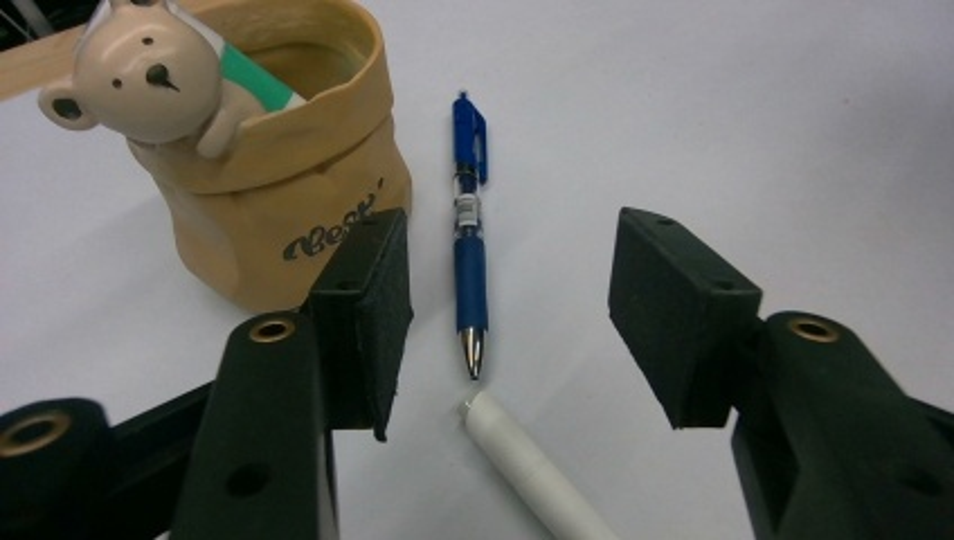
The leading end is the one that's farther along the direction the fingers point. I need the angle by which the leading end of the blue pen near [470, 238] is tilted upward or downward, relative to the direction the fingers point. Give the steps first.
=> Ends: upper [468, 93]; lower [471, 379]
Axis, lower to upper (right, down, forward): x=-0.02, y=-0.82, z=0.58
Fingers: x=0.00, y=-0.30, z=0.95
Result: Upward by 37 degrees
